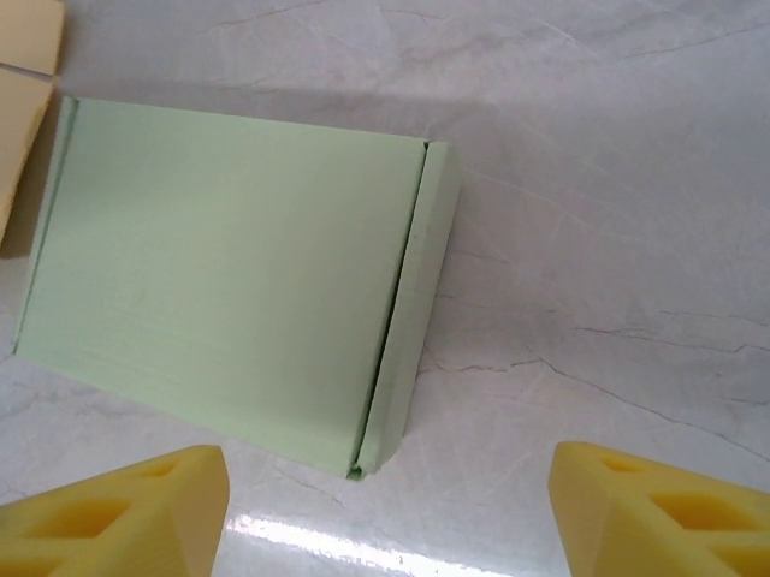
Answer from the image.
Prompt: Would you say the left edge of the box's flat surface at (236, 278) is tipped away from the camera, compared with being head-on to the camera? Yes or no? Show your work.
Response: Normal (right, down, forward): x=-0.27, y=-0.09, z=-0.96
Result: Yes.

